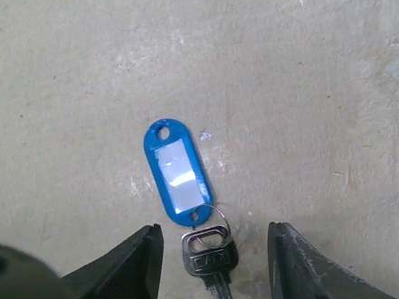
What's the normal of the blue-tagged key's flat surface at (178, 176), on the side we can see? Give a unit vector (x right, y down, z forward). x=-0.33, y=-0.07, z=-0.94
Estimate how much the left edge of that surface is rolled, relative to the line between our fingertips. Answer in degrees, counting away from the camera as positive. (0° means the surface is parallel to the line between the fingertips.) 14
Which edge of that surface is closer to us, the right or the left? Right
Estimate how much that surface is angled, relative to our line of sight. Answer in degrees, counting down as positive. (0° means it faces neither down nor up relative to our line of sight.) 0
